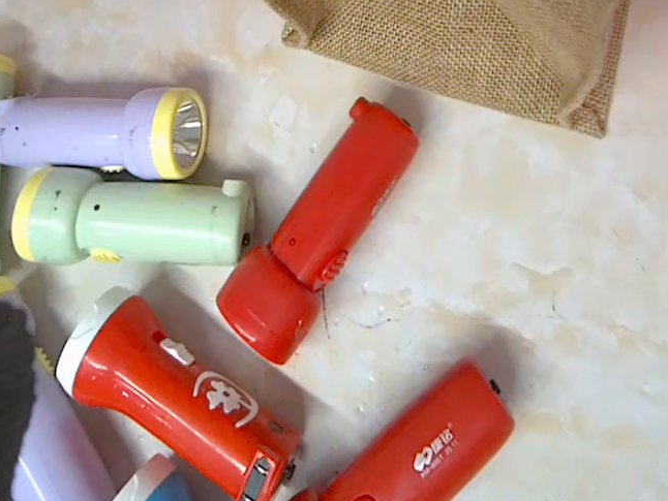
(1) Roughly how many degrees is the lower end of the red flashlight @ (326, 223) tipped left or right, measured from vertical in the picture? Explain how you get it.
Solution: Ends: lower (250, 345); upper (394, 113)
Result: Left by 32°.
